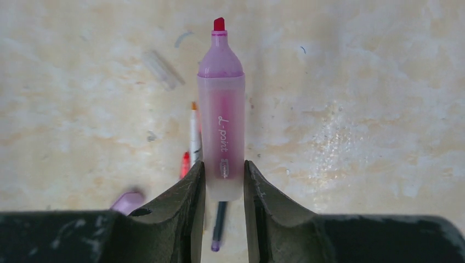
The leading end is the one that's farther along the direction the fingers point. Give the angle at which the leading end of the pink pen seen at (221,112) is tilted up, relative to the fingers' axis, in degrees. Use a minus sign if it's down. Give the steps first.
Ends: upper (219,17); lower (224,201)
Axis, lower to upper (right, down, forward): x=-0.01, y=-0.91, z=-0.41
Fingers: x=0.00, y=-0.76, z=0.65
Result: 65
